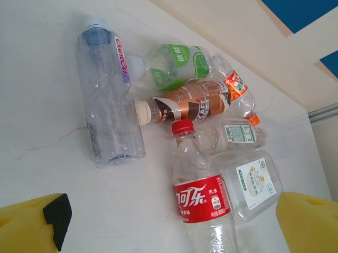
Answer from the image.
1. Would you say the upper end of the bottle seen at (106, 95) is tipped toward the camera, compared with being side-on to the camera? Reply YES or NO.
NO
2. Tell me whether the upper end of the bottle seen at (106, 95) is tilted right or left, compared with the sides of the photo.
Left.
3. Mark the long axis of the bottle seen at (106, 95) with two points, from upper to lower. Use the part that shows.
(94, 17) and (117, 163)
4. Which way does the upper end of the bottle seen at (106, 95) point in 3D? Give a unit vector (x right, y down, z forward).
[-0.21, -0.96, 0.18]
